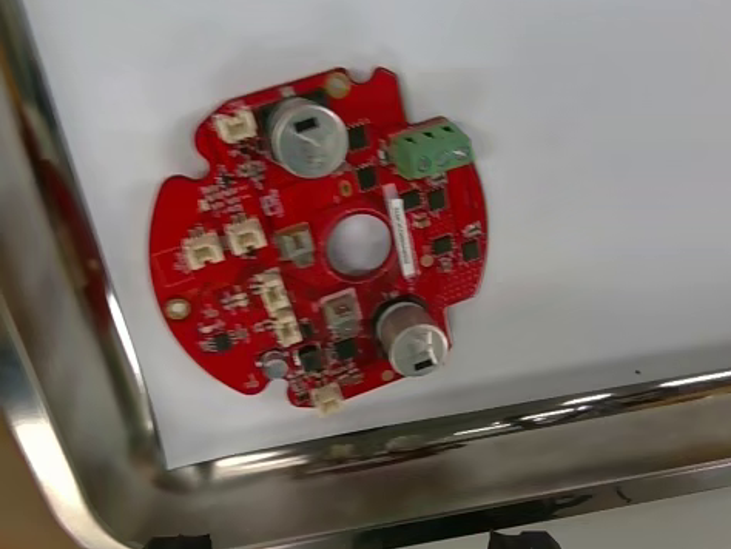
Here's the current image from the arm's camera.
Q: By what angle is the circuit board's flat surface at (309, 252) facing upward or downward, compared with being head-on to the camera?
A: Downward by 20 deg
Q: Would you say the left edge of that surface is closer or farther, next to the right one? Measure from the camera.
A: Closer
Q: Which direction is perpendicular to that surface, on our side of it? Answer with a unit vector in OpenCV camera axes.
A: [0.28, 0.37, -0.89]
